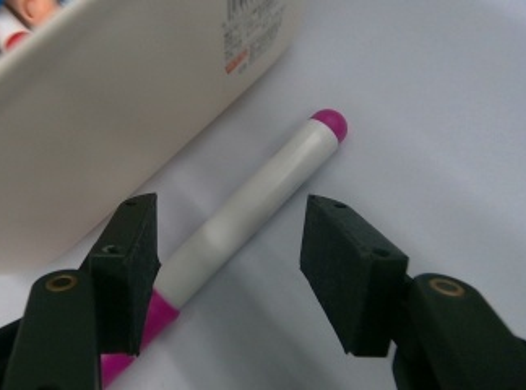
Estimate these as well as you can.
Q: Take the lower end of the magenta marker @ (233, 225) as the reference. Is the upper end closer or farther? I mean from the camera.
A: Farther
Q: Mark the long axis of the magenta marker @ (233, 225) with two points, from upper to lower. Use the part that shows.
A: (339, 114) and (128, 334)
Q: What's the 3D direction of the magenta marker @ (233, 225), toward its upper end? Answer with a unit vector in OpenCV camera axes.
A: [0.66, -0.70, 0.28]
